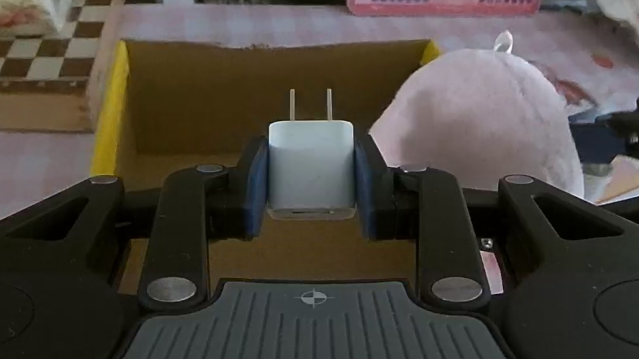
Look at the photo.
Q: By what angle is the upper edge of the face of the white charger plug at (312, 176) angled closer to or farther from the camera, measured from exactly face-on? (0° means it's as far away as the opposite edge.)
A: Farther from the camera by 8 degrees.
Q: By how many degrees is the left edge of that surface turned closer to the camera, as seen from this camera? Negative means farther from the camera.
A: -3
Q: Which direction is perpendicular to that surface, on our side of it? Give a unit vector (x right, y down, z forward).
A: (-0.03, -0.13, -0.99)
